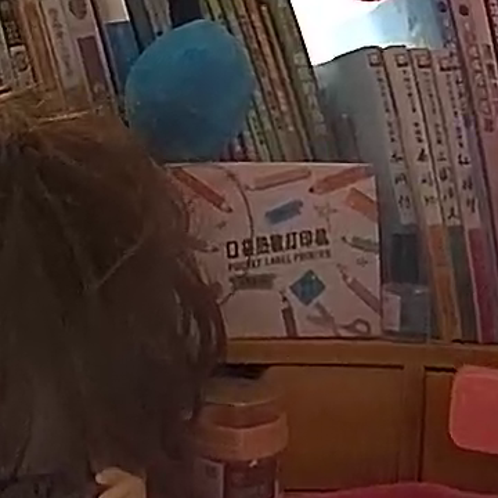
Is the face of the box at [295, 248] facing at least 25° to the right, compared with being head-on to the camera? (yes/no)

No.

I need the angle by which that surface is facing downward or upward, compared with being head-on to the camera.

0°.

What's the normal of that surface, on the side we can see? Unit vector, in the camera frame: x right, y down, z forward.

x=0.20, y=-0.01, z=-0.98

